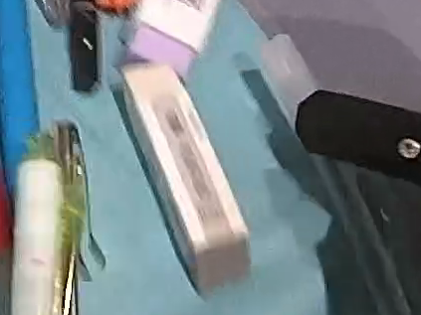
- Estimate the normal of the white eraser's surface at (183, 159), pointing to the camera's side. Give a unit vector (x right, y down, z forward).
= [0.28, -0.48, -0.83]
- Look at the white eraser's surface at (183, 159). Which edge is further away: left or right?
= the right edge
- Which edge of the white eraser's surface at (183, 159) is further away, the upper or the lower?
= the upper edge
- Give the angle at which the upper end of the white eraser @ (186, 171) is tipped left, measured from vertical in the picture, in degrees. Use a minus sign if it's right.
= 22
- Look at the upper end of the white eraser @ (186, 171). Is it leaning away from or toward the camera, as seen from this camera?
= away from the camera
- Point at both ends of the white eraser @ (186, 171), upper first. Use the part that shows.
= (140, 60) and (229, 283)
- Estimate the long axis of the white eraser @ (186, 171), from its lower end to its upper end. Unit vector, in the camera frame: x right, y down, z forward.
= [-0.37, -0.86, 0.35]
